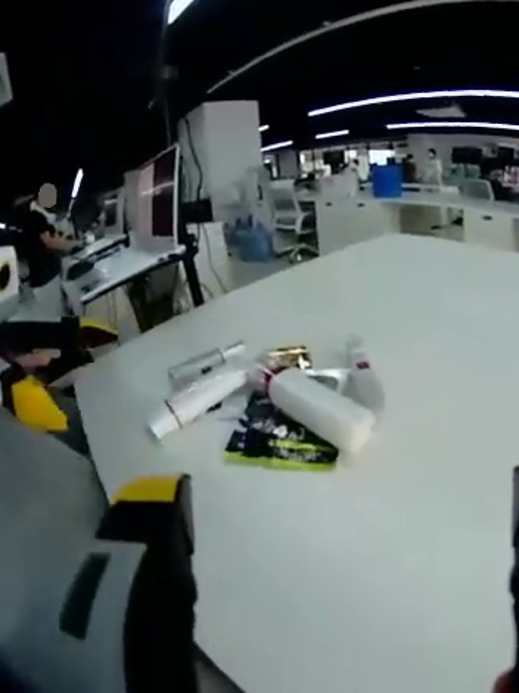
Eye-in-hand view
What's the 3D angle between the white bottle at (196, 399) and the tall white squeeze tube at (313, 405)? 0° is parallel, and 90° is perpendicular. 88 degrees
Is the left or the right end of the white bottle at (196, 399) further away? right
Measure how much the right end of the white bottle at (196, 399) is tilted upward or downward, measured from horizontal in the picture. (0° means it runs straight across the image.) up by 34 degrees
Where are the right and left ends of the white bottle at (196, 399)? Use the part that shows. (244, 368) and (149, 431)
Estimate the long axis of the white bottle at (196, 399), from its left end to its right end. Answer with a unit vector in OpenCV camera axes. [0.79, -0.47, 0.40]
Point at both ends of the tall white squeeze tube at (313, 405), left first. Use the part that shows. (259, 369) and (368, 438)
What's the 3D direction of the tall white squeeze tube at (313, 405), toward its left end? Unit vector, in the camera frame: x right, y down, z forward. [-0.62, -0.38, 0.69]
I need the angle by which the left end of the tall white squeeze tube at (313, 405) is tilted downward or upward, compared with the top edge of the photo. up by 33 degrees
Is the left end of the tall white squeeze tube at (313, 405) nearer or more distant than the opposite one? more distant
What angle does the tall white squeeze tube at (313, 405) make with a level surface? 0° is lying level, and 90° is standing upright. 6 degrees
